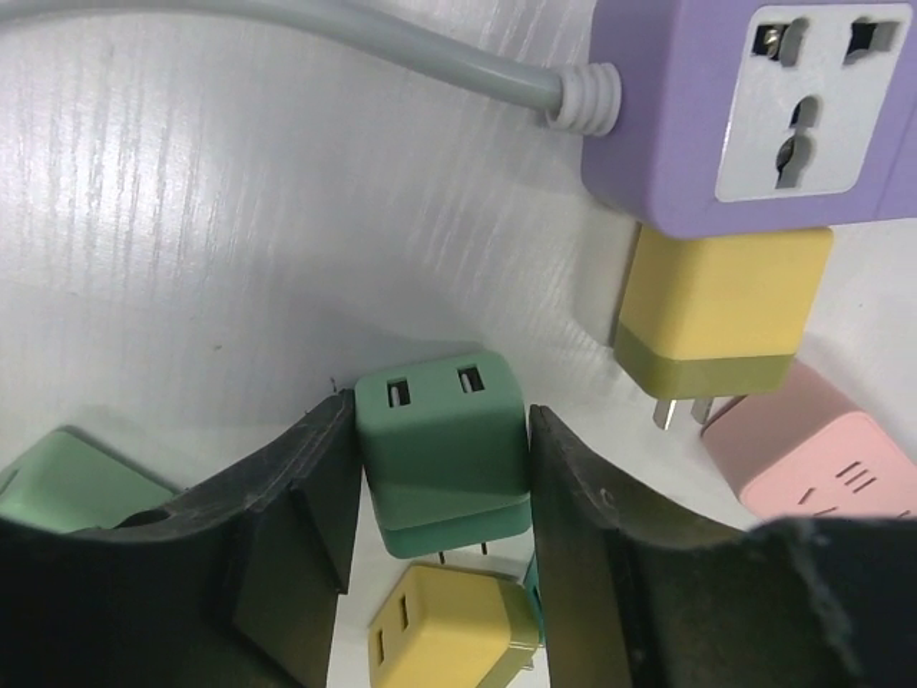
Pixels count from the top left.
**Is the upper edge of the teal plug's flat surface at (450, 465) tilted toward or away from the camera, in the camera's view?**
Toward

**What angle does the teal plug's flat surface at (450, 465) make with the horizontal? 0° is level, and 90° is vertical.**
6 degrees

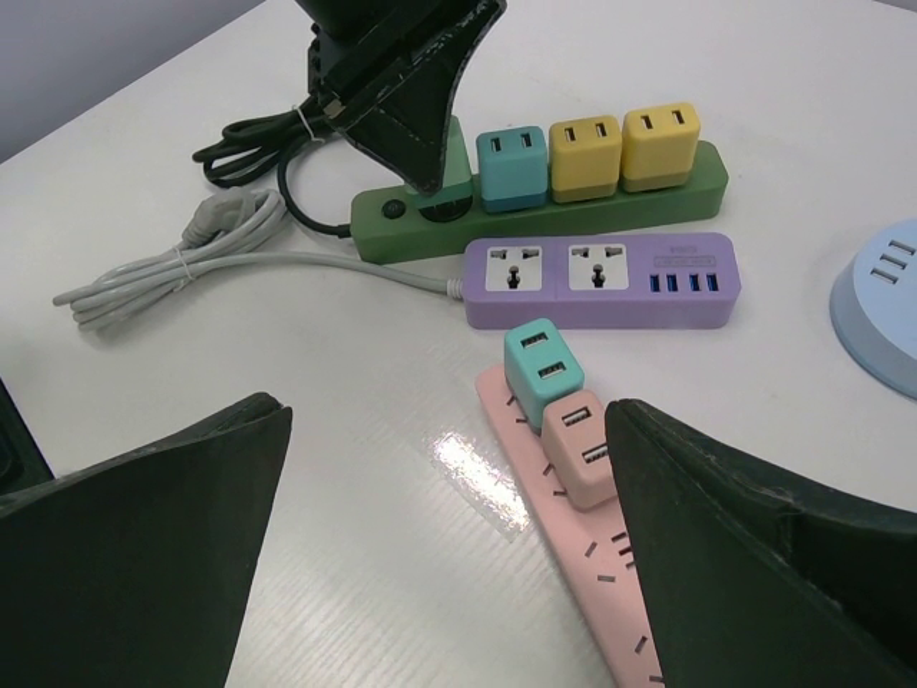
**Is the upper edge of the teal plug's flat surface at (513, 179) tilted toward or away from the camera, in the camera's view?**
Toward

